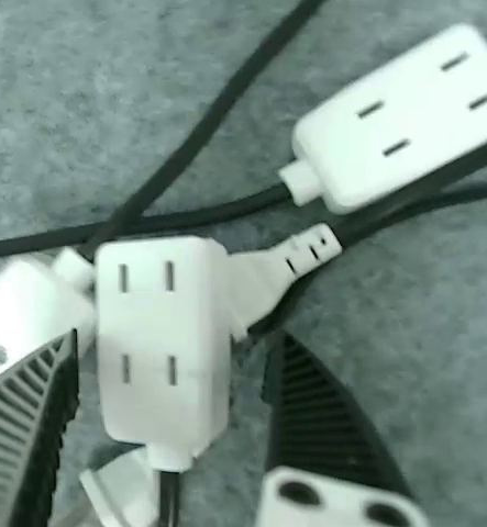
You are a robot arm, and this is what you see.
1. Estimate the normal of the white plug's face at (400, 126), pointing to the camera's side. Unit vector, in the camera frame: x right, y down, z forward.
(0.09, -0.06, -0.99)
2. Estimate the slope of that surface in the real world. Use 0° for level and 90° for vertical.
2°.
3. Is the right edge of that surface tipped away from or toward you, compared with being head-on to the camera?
Away.
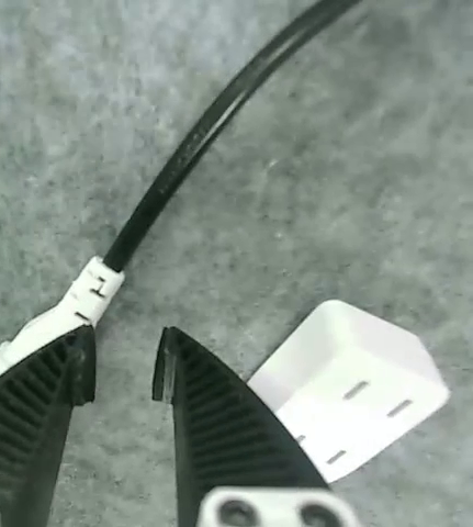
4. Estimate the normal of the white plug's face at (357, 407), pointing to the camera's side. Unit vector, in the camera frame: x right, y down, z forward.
(0.02, 0.50, -0.87)
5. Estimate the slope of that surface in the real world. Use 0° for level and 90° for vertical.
10°.
